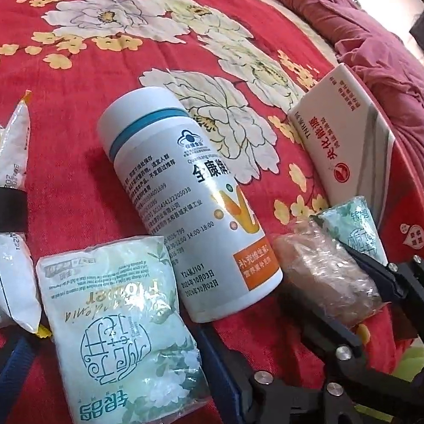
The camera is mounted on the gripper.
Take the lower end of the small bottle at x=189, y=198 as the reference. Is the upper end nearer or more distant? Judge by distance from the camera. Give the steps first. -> Ends: upper x=123, y=95; lower x=244, y=308
Axis, lower to upper (right, down, forward): x=-0.48, y=-0.87, z=0.14
Result: More distant
